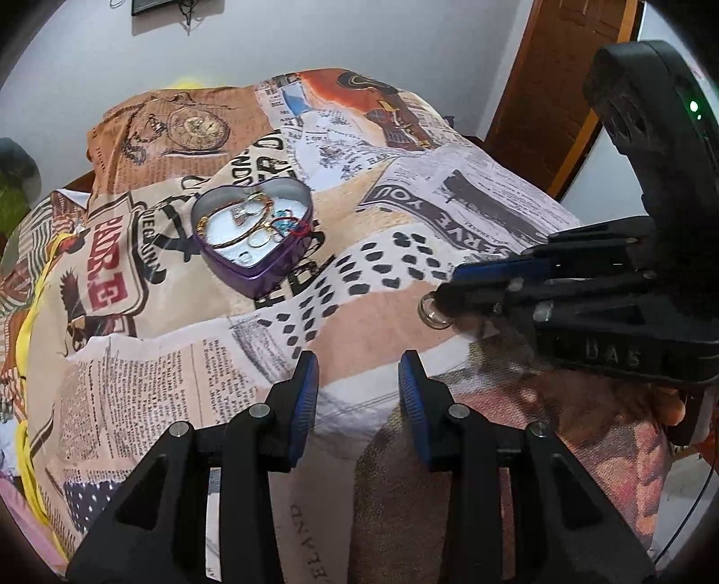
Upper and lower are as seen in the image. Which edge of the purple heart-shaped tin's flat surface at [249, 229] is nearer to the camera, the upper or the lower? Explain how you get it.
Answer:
Normal (right, down, forward): [0.11, -0.54, -0.84]
Result: Lower
